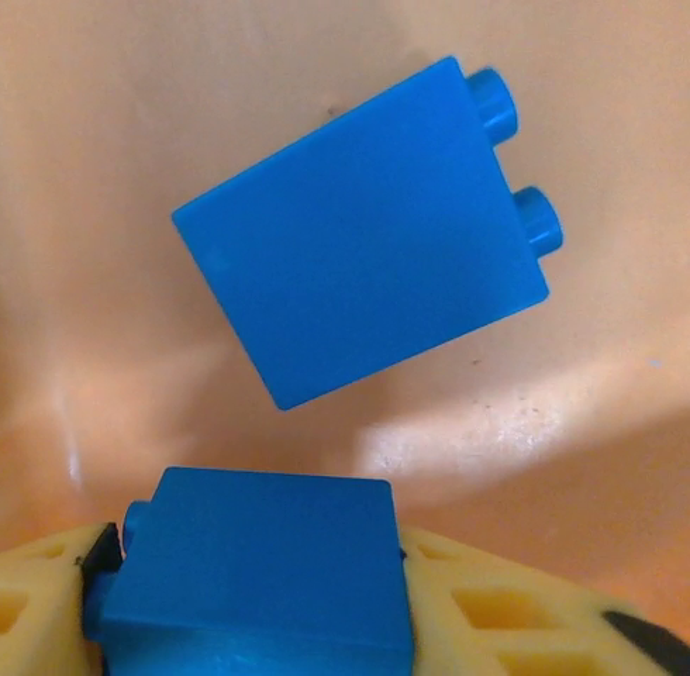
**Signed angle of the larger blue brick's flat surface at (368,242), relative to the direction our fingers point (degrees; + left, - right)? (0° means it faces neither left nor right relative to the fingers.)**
10

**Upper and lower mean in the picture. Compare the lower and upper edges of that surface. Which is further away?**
The lower edge.

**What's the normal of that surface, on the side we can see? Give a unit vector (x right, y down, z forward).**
(0.00, 0.34, -0.94)

